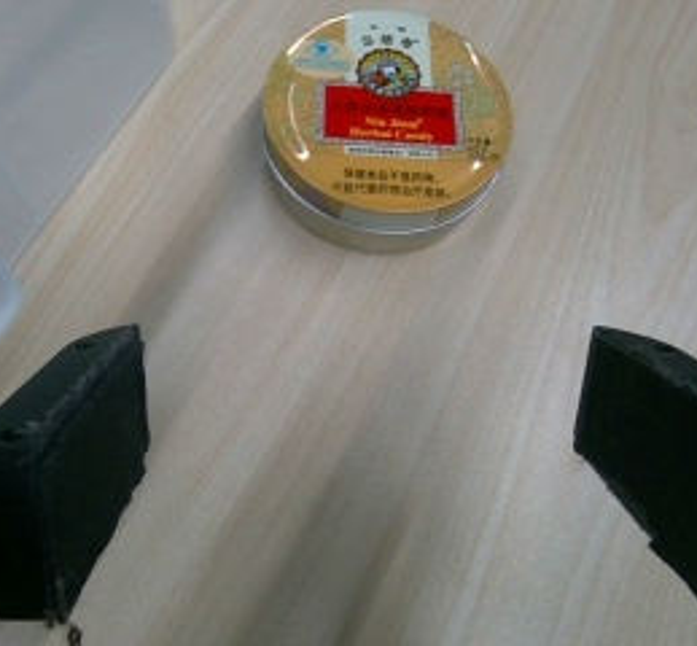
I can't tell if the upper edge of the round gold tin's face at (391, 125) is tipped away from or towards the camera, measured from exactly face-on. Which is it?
Away from the camera

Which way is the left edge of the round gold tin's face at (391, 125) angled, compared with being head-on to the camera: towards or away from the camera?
Towards the camera

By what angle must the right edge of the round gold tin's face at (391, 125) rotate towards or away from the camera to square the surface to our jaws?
Turn it towards the camera by 3 degrees

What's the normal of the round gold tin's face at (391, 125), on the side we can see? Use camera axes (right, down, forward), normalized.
[0.11, -0.35, -0.93]

